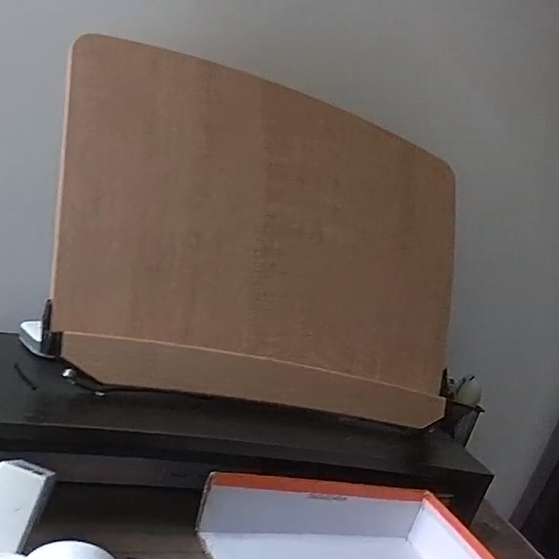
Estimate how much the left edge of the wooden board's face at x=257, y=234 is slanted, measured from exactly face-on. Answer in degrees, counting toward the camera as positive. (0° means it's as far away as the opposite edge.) 31
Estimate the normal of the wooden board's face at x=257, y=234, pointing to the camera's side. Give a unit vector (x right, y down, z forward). x=0.54, y=-0.03, z=-0.84
